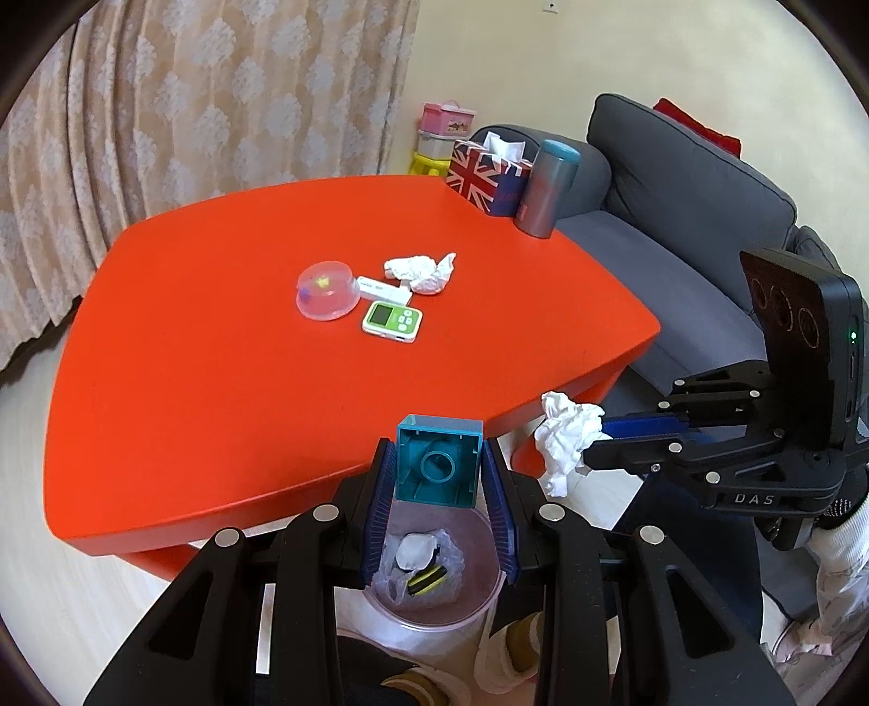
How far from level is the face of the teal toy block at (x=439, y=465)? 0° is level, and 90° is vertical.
49°
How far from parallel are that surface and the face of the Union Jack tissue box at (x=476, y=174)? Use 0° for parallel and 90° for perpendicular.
58°
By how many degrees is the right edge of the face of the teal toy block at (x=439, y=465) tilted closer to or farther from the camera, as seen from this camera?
7° closer to the camera
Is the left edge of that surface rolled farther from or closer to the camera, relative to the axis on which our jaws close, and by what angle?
8° farther from the camera
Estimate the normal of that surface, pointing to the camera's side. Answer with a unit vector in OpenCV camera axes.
[-0.14, 0.04, -0.99]
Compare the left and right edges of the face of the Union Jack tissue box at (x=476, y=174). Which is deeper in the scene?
the left edge
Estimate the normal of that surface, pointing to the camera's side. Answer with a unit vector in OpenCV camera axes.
[-0.89, 0.21, -0.41]
